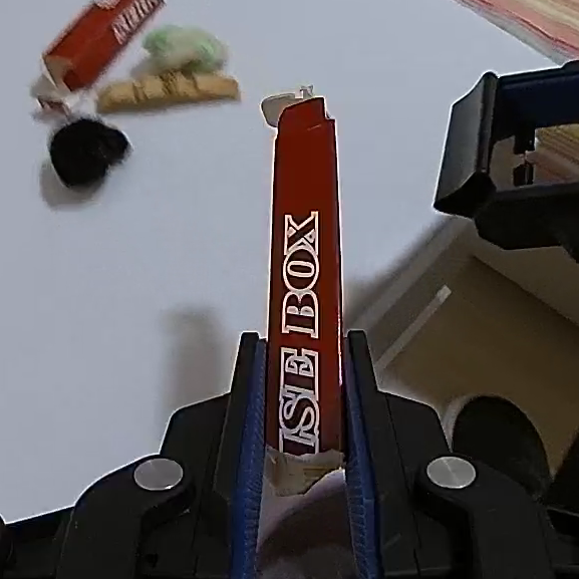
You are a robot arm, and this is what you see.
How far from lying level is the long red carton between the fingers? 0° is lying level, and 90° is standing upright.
4 degrees.
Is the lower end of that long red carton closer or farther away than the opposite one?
Closer.
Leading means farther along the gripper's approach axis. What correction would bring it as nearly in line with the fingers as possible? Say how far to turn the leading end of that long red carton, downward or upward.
Turn it 42 degrees down.
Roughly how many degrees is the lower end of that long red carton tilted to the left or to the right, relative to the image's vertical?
1 degree left.
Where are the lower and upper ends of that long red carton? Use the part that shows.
<301, 494> and <309, 96>
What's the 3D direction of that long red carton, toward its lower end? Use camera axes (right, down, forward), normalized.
x=-0.03, y=0.90, z=-0.43
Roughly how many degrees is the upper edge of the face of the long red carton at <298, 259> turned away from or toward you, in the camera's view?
28 degrees away.
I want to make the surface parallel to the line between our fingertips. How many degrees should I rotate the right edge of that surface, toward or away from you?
Turn it 5 degrees away from me.
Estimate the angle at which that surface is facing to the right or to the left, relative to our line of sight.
5 degrees left.
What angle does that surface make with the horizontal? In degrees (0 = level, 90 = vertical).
11 degrees.
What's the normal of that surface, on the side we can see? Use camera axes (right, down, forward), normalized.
x=-0.09, y=-0.43, z=-0.90
